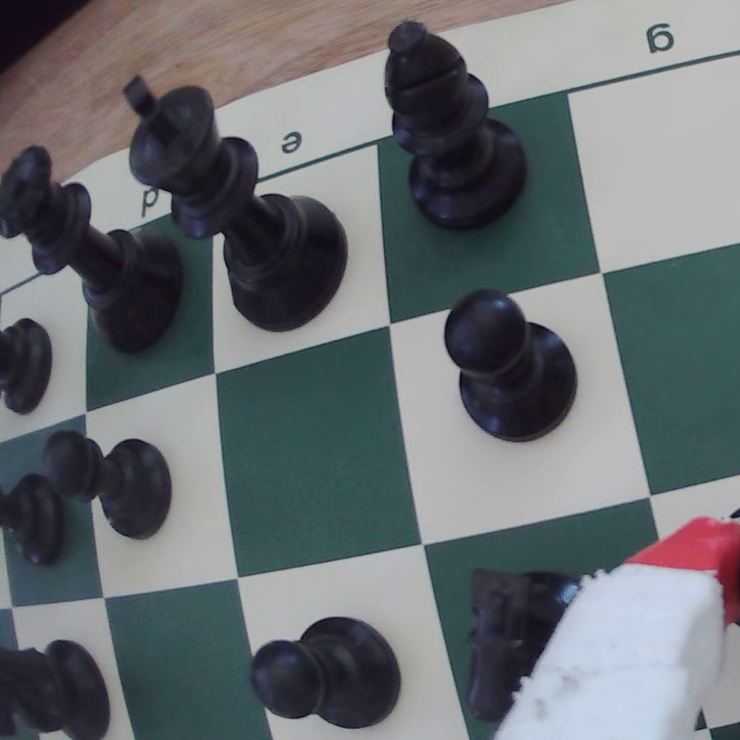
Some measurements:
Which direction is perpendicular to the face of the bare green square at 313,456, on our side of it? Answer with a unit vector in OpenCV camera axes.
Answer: x=-0.34, y=-0.27, z=-0.90
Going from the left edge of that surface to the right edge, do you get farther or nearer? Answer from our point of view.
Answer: nearer
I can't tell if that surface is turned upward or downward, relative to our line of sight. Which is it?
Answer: up
